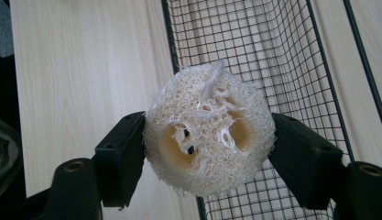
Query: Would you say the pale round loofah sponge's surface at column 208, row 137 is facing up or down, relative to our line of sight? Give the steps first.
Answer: Normal (right, down, forward): x=0.00, y=0.08, z=-1.00
Result: down
